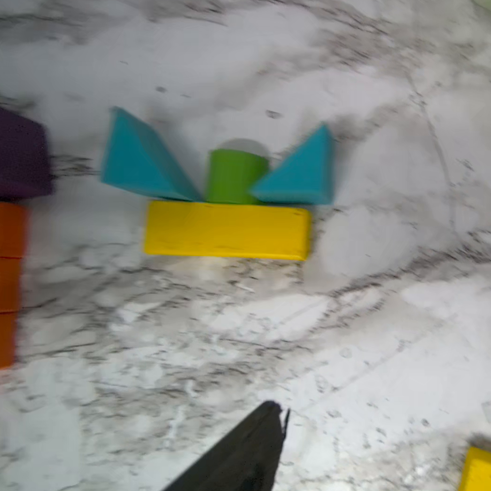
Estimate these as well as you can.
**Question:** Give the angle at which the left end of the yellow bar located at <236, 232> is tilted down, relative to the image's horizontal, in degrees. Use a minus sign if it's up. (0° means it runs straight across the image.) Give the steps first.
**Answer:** Ends: left <145, 227>; right <310, 235>
Result: -3

